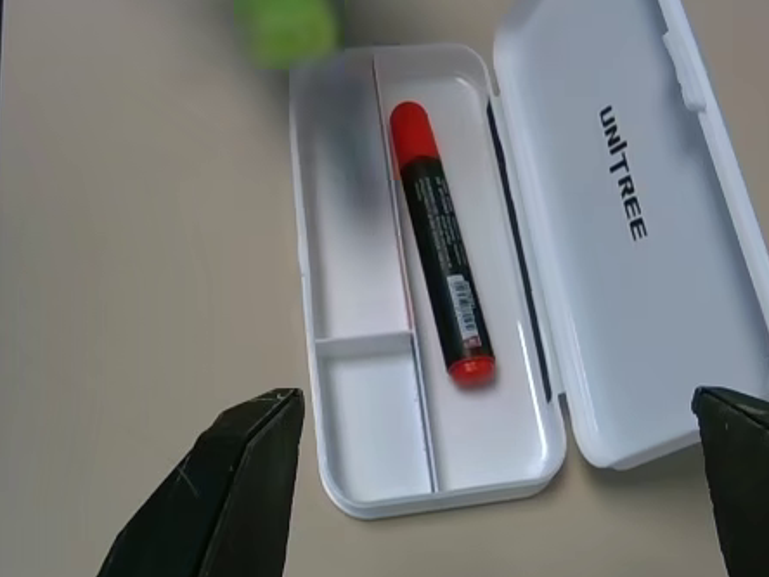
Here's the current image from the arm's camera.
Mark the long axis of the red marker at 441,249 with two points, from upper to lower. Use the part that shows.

403,102 and 477,386

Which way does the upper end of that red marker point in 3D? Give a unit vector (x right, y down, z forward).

[-0.19, -0.87, 0.46]

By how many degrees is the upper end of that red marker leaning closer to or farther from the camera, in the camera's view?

farther by 31 deg

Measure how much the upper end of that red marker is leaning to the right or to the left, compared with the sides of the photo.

left by 15 deg

